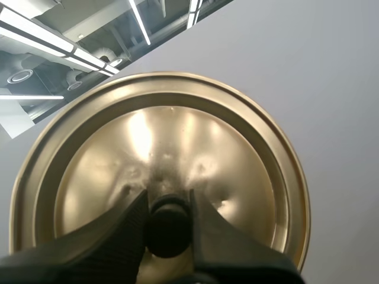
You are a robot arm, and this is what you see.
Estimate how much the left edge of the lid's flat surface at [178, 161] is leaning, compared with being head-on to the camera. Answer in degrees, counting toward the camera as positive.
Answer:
0
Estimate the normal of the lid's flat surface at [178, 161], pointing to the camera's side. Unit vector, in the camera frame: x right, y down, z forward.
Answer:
(0.05, -0.06, -1.00)
